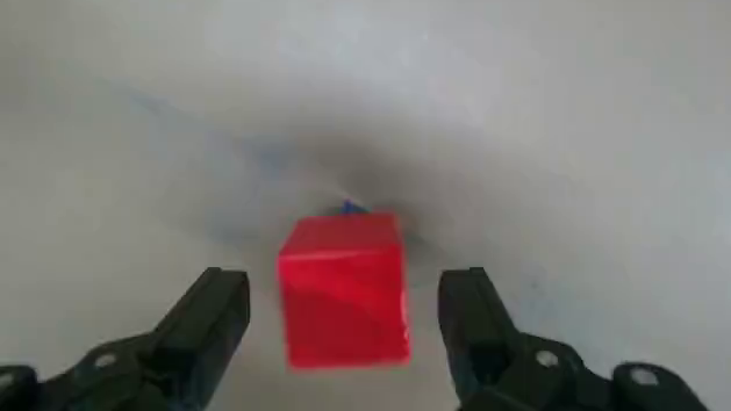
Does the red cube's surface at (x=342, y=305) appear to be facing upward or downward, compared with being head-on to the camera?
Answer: Downward.
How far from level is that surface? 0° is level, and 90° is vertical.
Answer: 2°.
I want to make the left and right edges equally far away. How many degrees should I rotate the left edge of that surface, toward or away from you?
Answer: Turn it toward me by 4°.
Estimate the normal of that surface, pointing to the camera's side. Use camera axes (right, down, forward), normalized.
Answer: x=-0.01, y=0.21, z=-0.98
